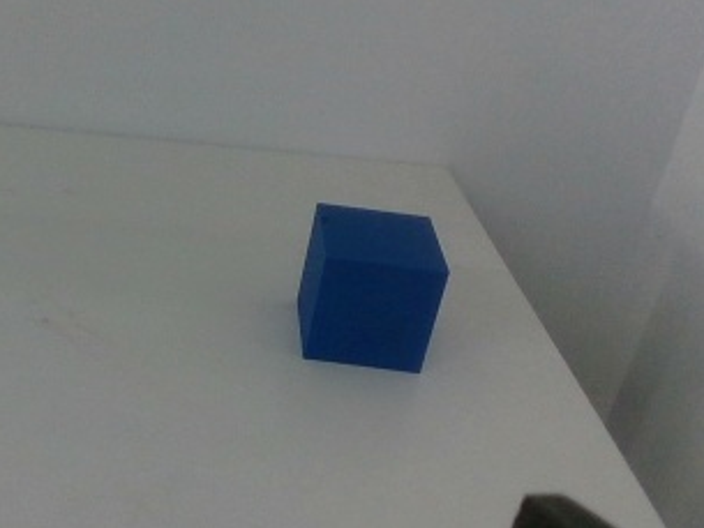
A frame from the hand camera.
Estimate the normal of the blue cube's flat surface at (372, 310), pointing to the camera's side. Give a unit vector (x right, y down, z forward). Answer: [0.09, 0.54, -0.83]
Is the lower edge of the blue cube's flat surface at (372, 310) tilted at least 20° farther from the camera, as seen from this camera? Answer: Yes
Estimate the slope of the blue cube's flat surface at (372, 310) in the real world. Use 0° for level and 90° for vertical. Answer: 85°
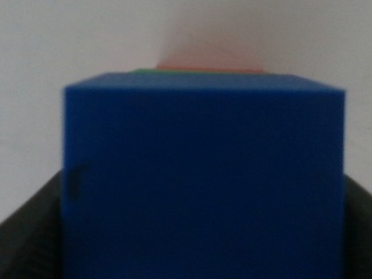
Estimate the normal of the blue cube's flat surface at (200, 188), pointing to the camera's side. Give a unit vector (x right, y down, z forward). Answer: [0.11, 0.04, -0.99]
